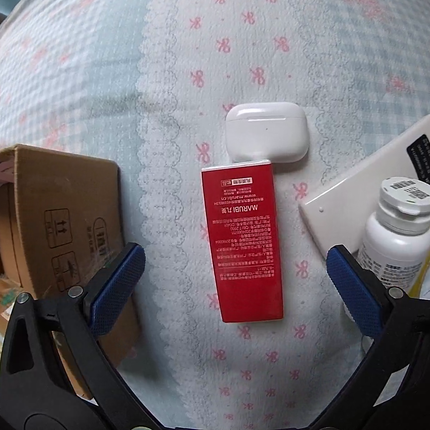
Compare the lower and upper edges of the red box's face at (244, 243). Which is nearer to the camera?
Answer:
upper
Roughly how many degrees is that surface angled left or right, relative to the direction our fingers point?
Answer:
left by 6°
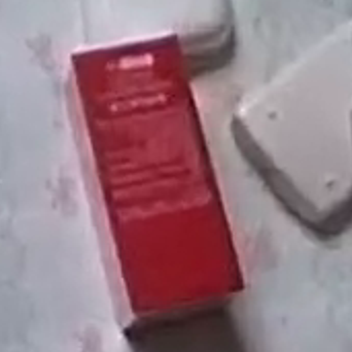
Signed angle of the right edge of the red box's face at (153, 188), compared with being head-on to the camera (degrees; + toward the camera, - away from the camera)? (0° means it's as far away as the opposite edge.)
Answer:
-6
